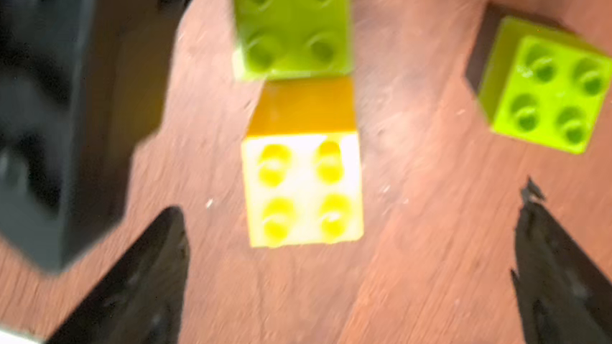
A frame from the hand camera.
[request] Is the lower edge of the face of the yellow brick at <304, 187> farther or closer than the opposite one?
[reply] farther
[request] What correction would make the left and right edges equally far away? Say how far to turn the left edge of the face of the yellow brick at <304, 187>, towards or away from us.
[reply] turn it 4° towards us
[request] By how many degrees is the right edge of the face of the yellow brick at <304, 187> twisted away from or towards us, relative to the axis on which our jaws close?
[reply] 3° away
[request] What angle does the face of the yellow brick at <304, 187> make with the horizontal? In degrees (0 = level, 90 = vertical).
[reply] 1°
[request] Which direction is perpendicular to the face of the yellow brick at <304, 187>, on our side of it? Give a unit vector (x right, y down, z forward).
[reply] x=-0.06, y=0.53, z=-0.84
